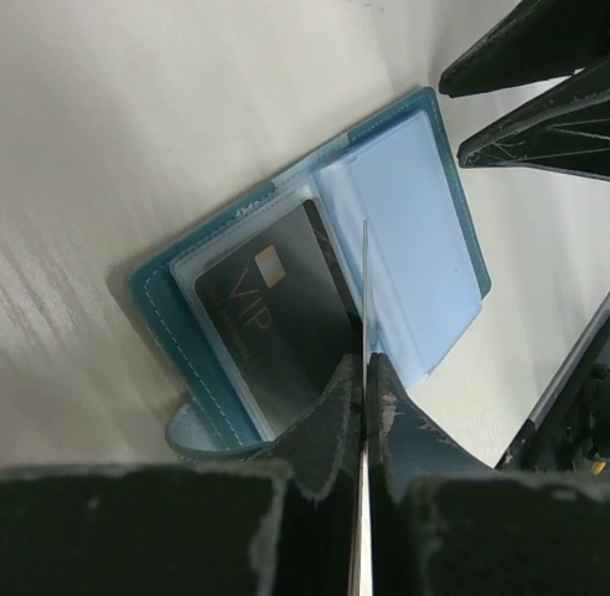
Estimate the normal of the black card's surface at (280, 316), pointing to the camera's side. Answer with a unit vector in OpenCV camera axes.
[0.67, 0.00, -0.75]
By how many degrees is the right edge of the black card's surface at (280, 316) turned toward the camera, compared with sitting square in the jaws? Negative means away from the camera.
-49
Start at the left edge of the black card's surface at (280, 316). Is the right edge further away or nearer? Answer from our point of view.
further away
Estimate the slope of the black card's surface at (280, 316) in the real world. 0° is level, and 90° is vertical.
1°
